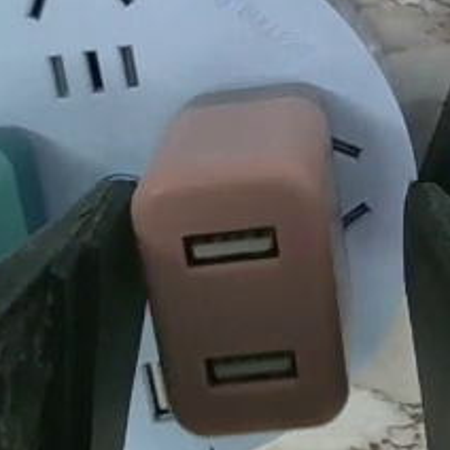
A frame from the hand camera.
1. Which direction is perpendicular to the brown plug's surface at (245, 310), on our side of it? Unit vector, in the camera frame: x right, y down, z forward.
[-0.09, 0.37, -0.92]
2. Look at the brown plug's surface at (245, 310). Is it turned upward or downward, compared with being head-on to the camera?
downward
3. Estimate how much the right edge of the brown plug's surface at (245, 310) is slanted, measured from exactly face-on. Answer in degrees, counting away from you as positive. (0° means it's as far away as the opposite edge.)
-5
